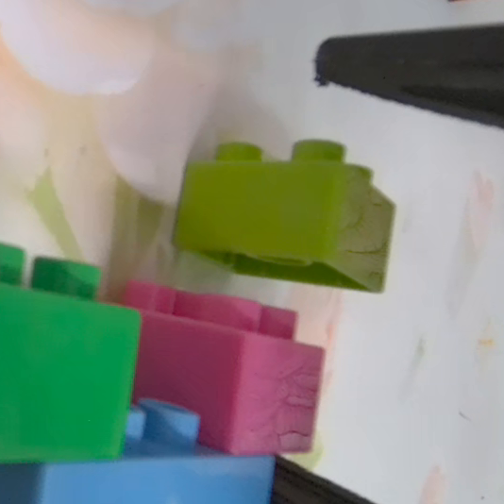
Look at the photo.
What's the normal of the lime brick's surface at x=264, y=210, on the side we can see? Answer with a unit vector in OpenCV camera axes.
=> (-0.34, -0.09, -0.93)
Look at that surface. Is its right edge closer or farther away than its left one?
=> Closer.
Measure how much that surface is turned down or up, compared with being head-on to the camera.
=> 8 degrees up.
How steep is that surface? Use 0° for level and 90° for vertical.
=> 86 degrees.
